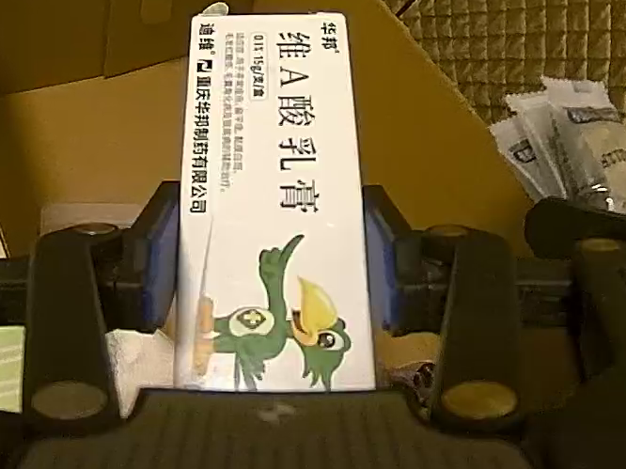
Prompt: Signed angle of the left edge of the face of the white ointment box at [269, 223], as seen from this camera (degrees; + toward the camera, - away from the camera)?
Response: 0

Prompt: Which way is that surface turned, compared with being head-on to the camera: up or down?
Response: up

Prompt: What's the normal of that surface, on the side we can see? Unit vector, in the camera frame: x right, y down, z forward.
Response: [0.05, -0.40, -0.92]

